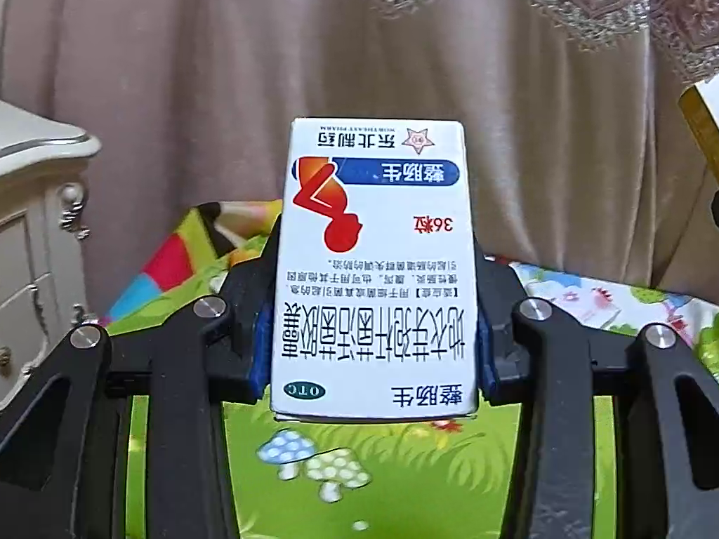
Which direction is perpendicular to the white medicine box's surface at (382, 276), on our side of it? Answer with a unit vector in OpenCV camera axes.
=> [0.02, -0.18, -0.98]
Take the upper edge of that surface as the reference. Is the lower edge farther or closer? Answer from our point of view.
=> closer
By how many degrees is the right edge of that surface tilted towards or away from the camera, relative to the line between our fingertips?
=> 2 degrees away from the camera
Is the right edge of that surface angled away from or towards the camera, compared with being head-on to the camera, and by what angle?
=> 4 degrees away from the camera
